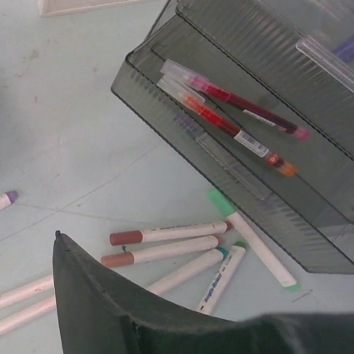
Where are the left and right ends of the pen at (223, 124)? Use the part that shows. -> (161, 79) and (294, 174)
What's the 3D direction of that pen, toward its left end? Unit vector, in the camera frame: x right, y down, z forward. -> [-0.76, -0.64, -0.14]
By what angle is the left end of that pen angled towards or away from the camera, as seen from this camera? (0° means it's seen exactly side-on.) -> 8° towards the camera
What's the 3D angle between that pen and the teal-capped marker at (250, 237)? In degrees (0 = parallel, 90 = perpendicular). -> 15°
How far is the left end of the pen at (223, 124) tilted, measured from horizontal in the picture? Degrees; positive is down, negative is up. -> -35
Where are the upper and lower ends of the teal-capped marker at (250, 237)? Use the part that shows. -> (210, 190) and (296, 291)
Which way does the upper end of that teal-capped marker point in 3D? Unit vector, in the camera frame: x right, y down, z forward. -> [-0.61, -0.79, 0.01]
